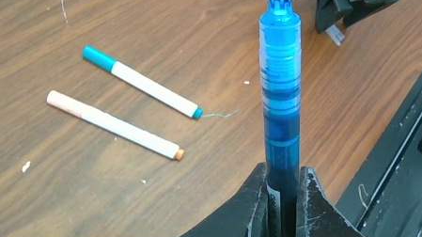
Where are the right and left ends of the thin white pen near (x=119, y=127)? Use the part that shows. (x=182, y=155) and (x=47, y=95)
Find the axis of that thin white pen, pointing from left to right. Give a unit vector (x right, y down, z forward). [0.90, 0.44, 0.00]
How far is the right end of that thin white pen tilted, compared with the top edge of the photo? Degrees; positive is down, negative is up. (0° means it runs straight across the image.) 24
